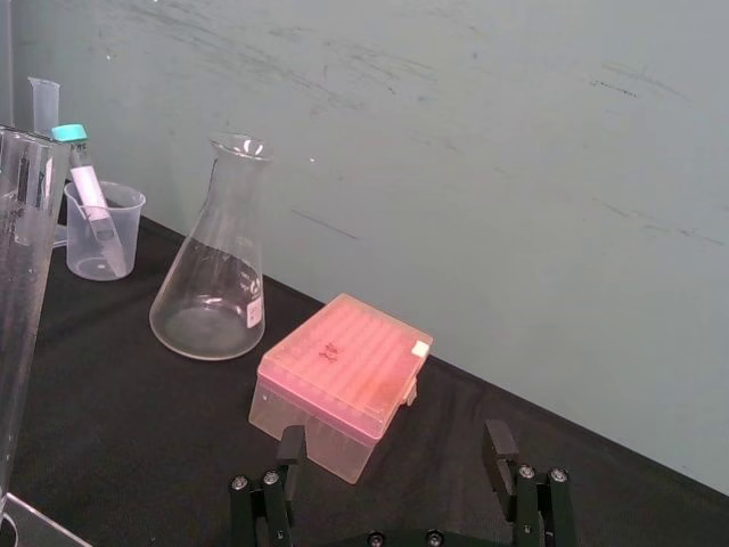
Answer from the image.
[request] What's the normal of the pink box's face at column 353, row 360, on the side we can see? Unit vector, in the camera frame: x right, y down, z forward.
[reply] x=0.31, y=-0.85, z=-0.43
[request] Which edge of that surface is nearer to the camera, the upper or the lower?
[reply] the lower edge
